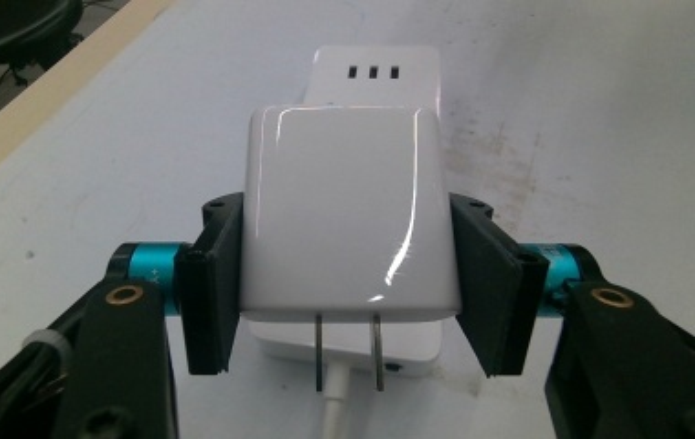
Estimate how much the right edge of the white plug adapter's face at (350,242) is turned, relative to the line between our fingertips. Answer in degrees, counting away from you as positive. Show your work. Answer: Normal (right, down, forward): [-0.02, -0.21, -0.98]
Line between the fingertips: [1.00, 0.00, 0.10]
Result: -6
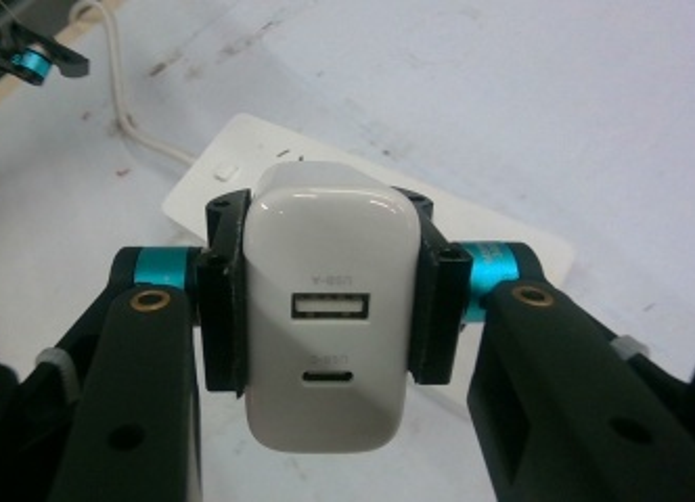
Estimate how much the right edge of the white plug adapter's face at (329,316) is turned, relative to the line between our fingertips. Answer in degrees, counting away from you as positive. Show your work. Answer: Normal (right, down, forward): [0.13, 0.27, -0.95]
Line between the fingertips: [0.99, 0.01, 0.16]
Result: -1
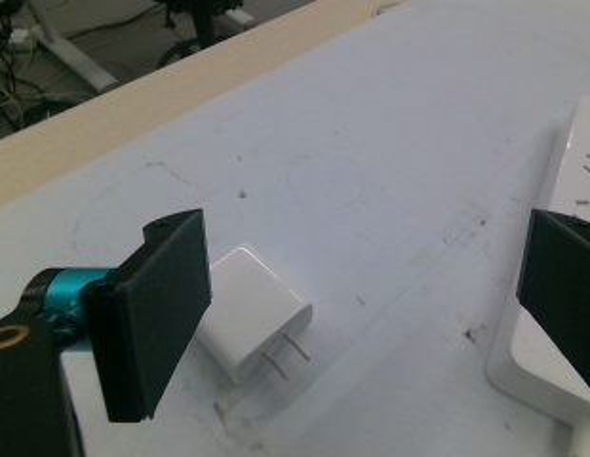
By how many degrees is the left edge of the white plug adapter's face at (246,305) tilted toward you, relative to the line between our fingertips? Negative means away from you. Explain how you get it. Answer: Normal (right, down, forward): [0.02, -0.56, -0.83]
Line between the fingertips: [1.00, 0.00, -0.08]
Result: 5
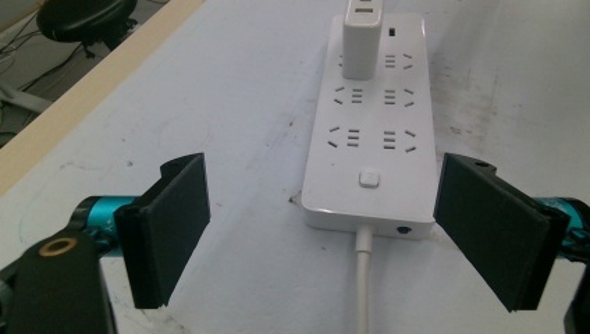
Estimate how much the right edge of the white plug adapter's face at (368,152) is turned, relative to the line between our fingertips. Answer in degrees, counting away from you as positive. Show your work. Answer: Normal (right, down, forward): [-0.12, -0.53, -0.84]
Line between the fingertips: [1.00, 0.00, 0.00]
Result: -7
